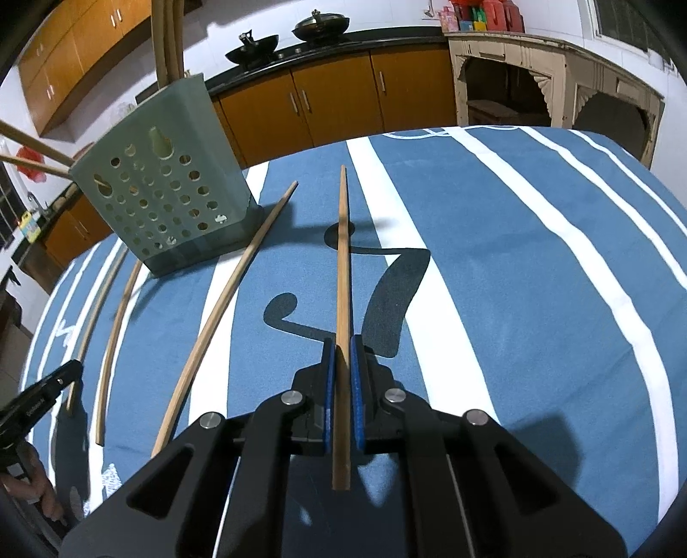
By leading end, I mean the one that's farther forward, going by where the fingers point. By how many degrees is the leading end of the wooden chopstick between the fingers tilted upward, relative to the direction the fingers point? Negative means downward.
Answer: 34
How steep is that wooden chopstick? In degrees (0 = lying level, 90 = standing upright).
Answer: 1°.
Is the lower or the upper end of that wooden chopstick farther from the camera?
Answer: The upper end.
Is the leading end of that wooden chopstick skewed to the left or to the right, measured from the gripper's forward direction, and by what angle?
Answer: 0°.
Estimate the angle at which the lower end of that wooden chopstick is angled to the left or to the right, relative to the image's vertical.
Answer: 0°.
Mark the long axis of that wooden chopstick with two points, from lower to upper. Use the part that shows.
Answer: column 342, row 490 and column 344, row 165
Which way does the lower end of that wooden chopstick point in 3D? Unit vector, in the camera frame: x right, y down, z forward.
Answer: [-0.01, 0.75, -0.66]
